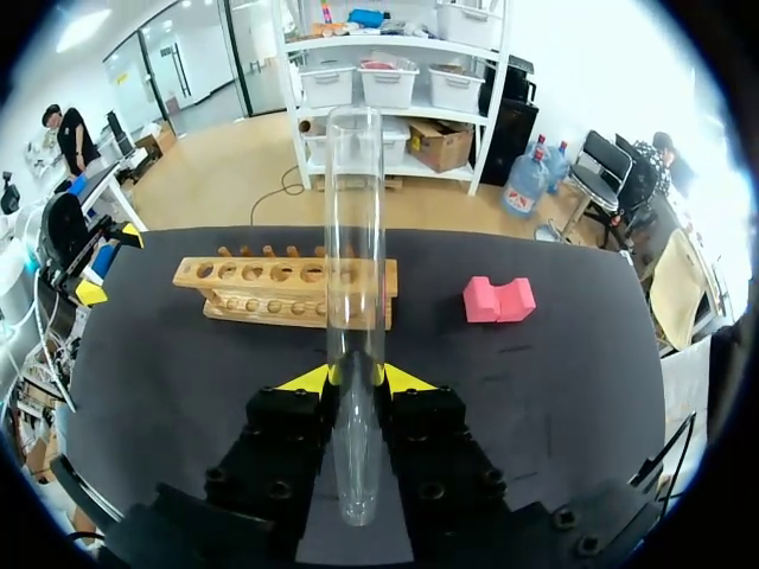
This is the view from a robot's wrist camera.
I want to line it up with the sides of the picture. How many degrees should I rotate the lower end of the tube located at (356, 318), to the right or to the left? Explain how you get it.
Ends: lower (359, 525); upper (357, 107)
Result: 0°
